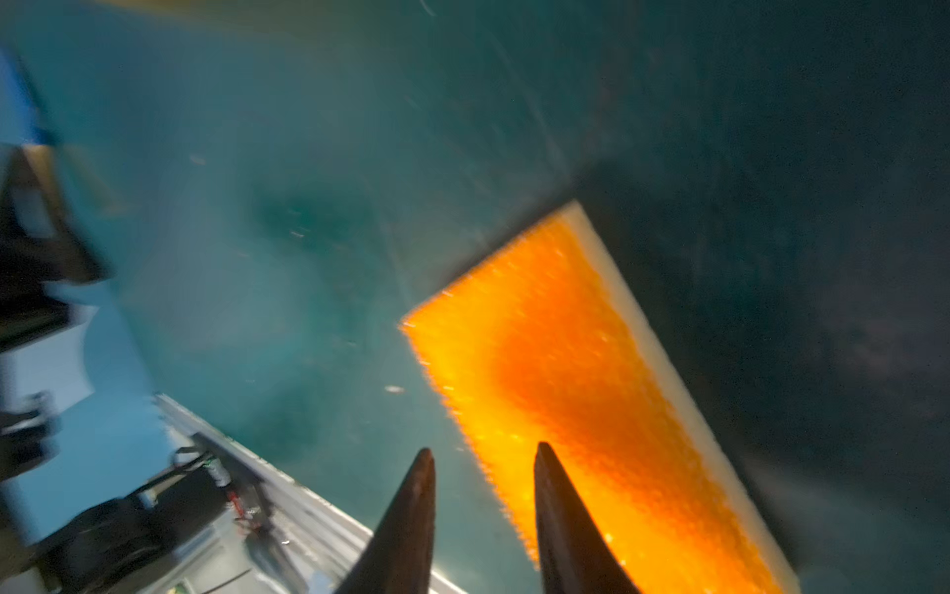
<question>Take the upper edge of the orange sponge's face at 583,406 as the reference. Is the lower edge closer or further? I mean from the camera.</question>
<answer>further</answer>
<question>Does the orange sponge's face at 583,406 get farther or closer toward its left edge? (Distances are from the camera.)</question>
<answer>farther</answer>
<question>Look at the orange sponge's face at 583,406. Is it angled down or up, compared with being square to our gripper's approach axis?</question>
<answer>up</answer>
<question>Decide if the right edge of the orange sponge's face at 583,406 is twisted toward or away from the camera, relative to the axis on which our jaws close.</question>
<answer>toward</answer>
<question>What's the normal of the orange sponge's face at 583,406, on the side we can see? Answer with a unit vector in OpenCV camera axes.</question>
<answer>x=-0.50, y=0.33, z=-0.80</answer>
